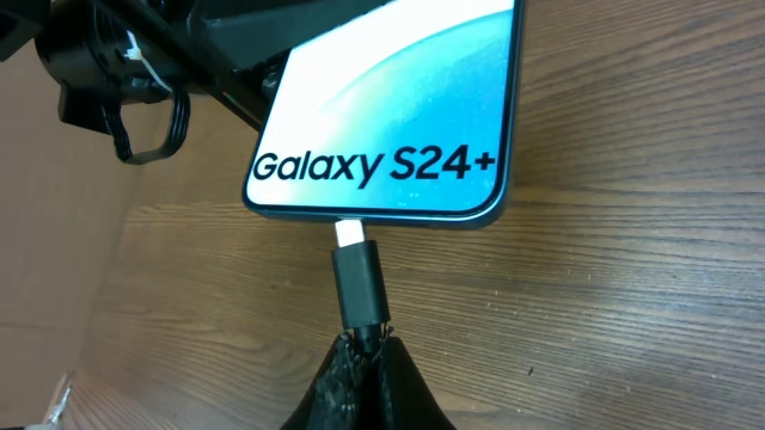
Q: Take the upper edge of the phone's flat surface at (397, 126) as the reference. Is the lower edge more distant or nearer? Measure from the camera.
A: Nearer.
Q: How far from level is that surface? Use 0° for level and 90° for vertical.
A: 11°.
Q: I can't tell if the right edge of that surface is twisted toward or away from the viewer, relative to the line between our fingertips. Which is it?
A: Toward.
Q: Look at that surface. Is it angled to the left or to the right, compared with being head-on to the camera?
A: Left.
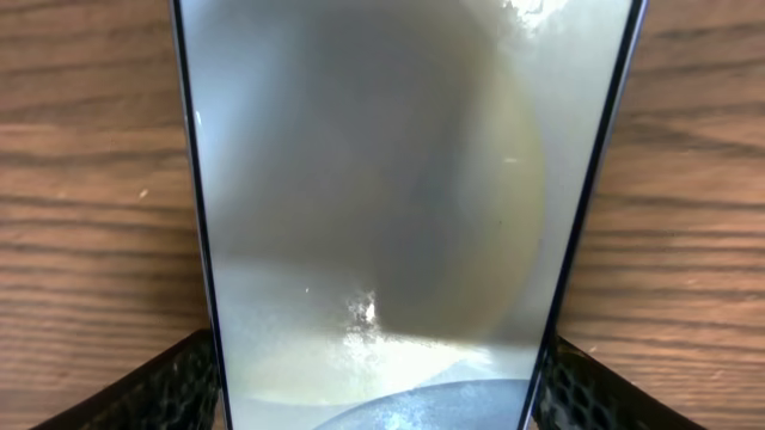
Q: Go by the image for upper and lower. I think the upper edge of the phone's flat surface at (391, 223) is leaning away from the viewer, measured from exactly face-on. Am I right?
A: No.
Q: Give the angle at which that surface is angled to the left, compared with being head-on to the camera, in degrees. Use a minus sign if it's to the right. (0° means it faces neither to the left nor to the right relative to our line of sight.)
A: 1
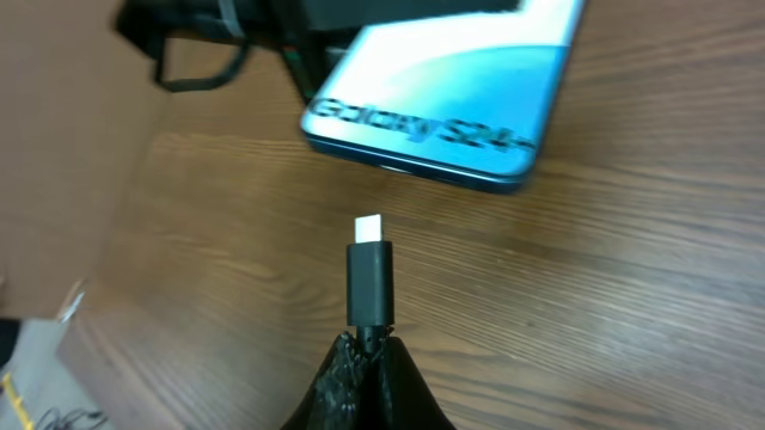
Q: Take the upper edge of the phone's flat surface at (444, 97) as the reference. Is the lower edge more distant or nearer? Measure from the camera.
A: Nearer.
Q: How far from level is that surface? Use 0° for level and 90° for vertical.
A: 22°.
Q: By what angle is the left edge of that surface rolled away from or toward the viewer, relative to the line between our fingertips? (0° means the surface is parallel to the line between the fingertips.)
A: Away by 12°.
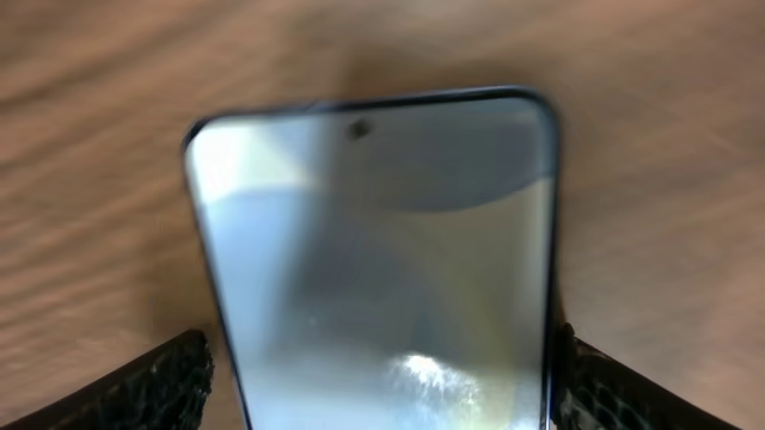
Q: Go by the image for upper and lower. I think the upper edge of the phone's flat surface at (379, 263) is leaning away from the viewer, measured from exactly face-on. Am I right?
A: No.
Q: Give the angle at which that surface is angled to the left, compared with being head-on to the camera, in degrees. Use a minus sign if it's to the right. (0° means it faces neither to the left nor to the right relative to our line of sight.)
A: 5
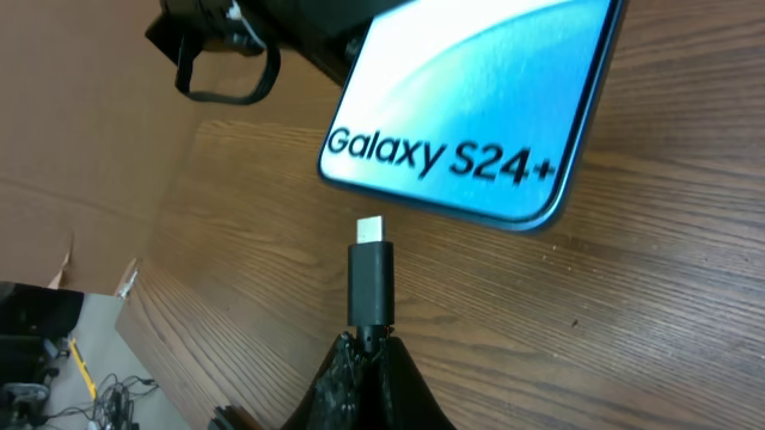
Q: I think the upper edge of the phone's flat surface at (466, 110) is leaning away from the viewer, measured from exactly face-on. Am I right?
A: Yes.
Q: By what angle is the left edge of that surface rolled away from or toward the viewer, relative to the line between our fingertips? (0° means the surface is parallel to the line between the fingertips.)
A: Away by 34°.
